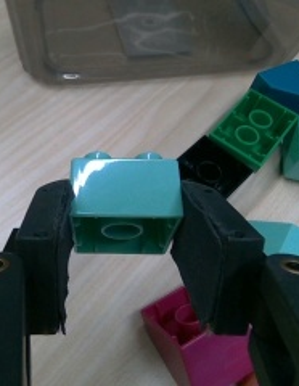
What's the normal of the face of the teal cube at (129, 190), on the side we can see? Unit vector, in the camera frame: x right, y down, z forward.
[0.14, -0.43, -0.89]

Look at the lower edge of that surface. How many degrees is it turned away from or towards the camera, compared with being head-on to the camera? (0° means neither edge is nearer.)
26° towards

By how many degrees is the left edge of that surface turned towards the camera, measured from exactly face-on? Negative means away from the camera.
5

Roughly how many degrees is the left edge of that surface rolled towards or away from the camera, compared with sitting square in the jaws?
0°

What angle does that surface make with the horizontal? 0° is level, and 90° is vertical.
6°

